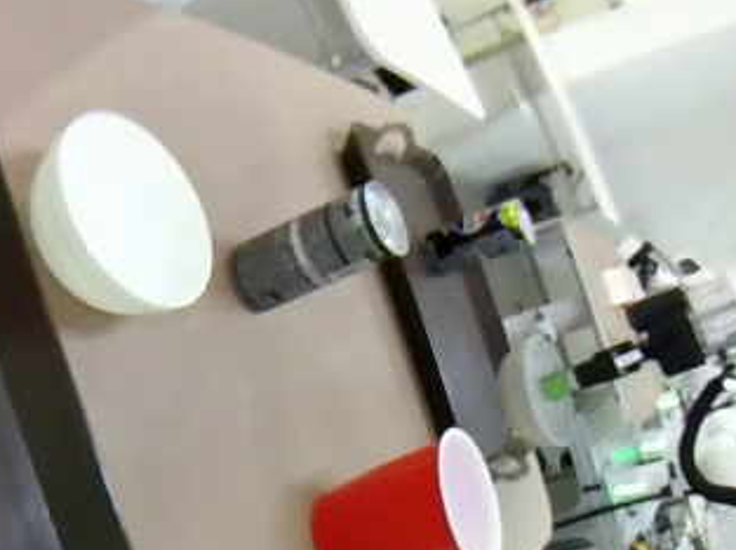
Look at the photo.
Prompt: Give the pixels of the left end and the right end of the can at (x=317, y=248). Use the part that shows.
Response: (x=234, y=286) and (x=401, y=212)

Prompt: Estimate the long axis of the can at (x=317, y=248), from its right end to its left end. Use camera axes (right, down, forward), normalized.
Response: (-0.86, 0.36, 0.36)

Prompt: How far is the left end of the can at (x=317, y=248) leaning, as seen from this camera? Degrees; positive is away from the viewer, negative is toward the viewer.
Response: 24

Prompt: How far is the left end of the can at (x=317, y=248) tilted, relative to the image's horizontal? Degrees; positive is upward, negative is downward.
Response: -24

